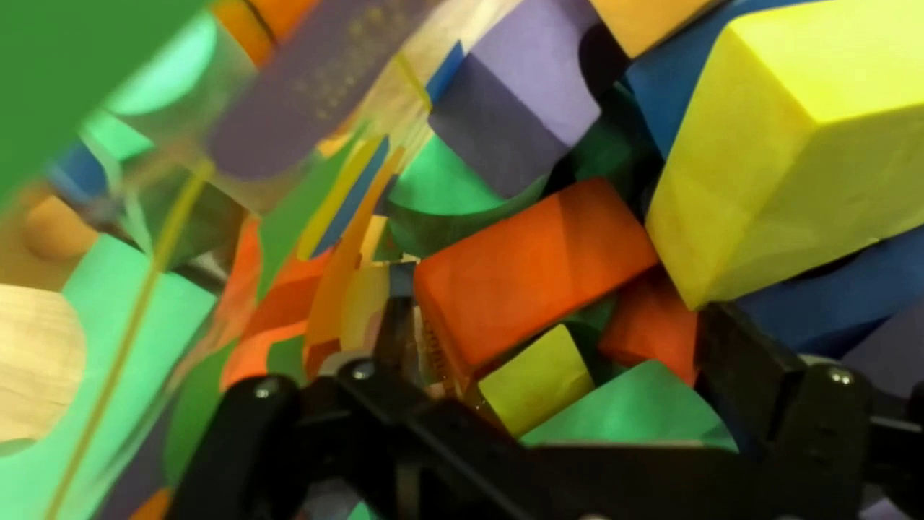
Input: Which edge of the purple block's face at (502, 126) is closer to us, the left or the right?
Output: the right edge
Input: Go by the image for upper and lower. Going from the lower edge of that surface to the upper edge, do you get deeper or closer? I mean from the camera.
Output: closer
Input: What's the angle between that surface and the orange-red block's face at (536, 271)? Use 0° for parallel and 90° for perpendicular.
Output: 57°
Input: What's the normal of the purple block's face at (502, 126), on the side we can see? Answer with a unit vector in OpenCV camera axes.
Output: x=-0.48, y=0.49, z=-0.73
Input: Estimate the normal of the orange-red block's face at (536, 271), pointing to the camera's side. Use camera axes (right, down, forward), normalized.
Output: x=-0.04, y=-0.32, z=-0.95
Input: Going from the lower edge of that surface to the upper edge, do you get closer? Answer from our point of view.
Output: nope
